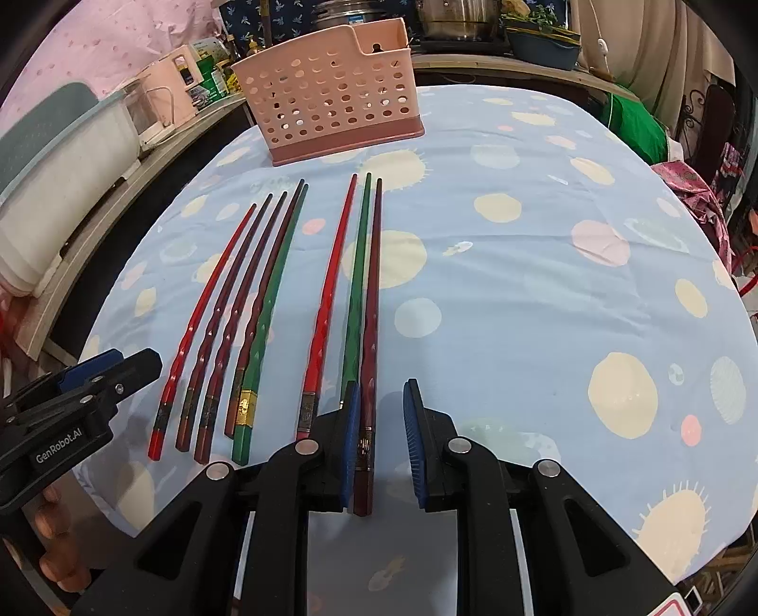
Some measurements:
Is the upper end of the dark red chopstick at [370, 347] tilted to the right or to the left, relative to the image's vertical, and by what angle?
3 degrees right
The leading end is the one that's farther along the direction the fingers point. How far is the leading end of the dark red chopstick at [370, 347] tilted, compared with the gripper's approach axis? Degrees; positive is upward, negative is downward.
42
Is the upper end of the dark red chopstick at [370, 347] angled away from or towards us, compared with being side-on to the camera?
away
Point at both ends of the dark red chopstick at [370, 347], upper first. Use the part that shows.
[379, 178] and [363, 516]
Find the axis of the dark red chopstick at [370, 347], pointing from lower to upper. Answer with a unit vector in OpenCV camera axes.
(0.03, -0.81, 0.58)
